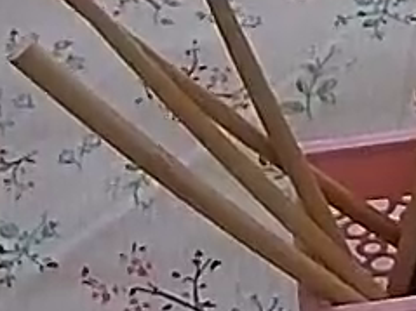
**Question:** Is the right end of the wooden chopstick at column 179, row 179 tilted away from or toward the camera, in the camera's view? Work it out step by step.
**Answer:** Ends: right column 346, row 298; left column 18, row 50
Axis, left to right (right, down, forward): [0.64, 0.52, 0.56]
Result: away from the camera

